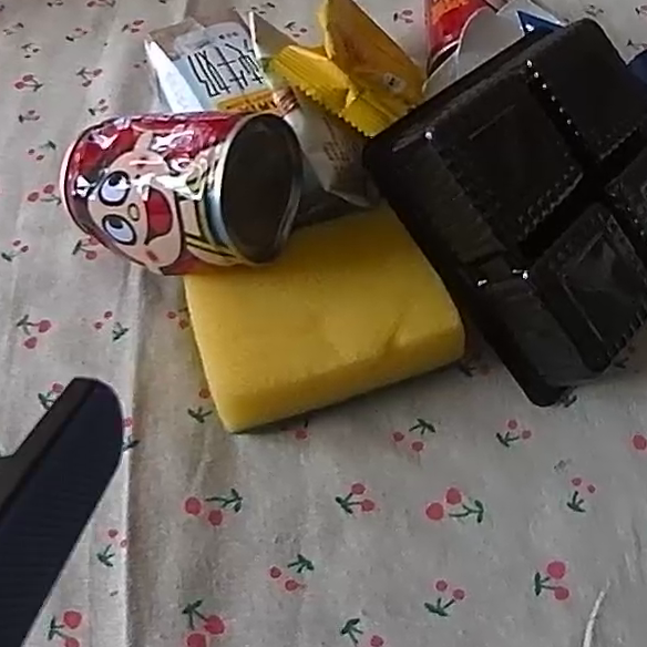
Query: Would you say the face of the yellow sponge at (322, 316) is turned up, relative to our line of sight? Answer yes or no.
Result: Yes.
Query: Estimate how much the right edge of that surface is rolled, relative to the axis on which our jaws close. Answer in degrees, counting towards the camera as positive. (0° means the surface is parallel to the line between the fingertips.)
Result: -3
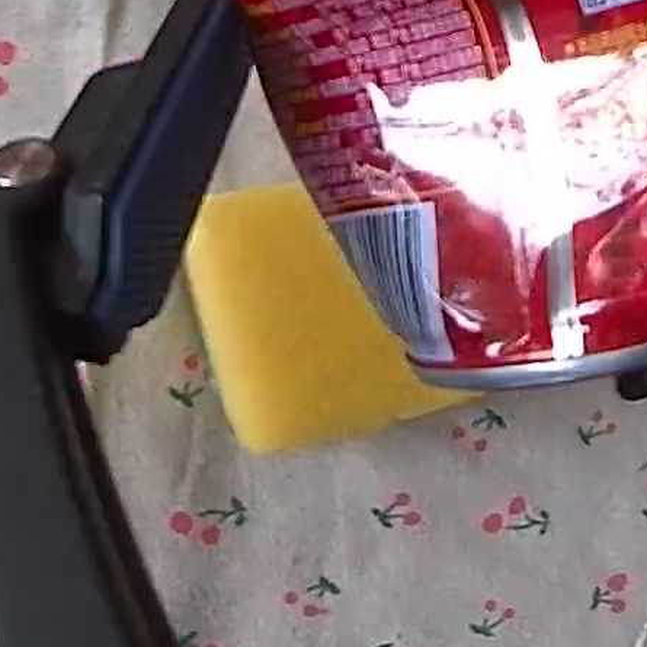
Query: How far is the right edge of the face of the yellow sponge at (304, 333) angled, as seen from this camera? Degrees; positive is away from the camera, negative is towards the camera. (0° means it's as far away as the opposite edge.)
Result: 14
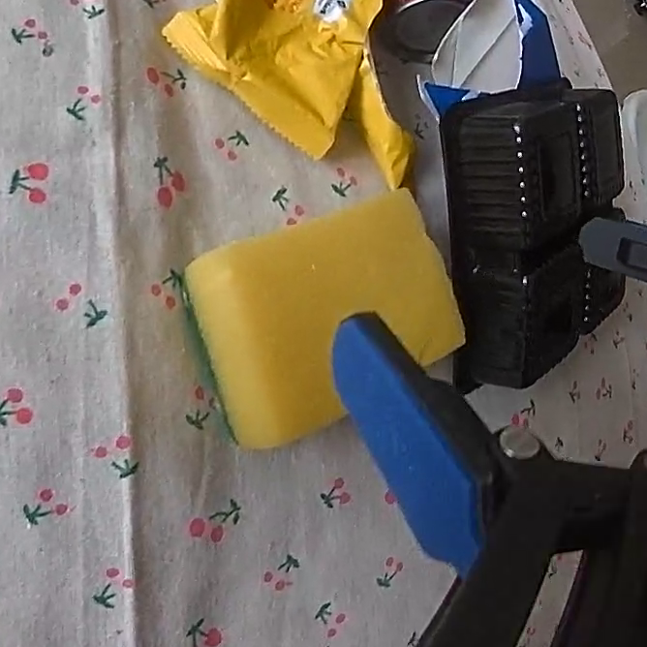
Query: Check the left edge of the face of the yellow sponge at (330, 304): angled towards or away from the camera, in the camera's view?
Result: Towards the camera.
